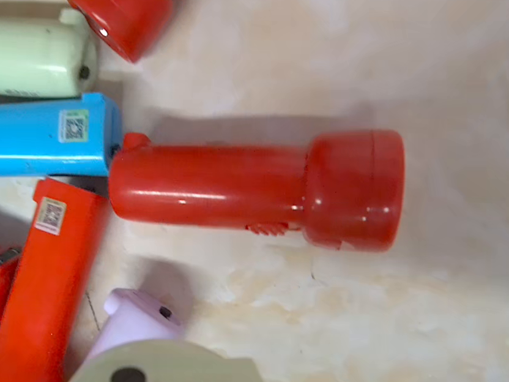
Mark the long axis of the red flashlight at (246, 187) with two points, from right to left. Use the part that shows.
(403, 194) and (109, 182)

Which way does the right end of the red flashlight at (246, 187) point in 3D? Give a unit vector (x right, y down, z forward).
[0.99, 0.05, -0.16]

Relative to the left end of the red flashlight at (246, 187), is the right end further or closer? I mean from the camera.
closer

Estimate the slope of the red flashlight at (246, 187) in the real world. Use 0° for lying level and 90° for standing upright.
5 deg

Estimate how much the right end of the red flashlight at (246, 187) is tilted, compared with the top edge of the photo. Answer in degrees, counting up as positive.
-2

